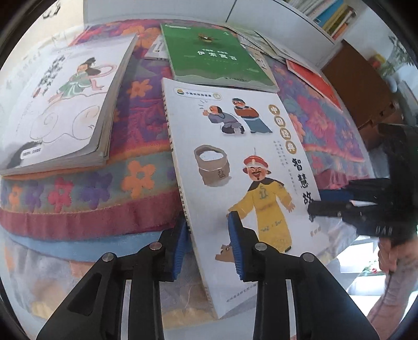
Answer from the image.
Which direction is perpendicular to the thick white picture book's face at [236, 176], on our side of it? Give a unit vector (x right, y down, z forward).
x=0.28, y=-0.34, z=-0.90
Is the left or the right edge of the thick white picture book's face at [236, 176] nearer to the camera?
Left.
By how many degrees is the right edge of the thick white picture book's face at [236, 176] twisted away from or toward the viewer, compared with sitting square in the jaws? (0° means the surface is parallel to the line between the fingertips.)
Away by 15 degrees.
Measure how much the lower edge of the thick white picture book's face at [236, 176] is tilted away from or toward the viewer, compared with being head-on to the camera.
Toward by 20 degrees.
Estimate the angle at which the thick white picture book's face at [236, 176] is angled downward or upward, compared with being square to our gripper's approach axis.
Up by 35 degrees.
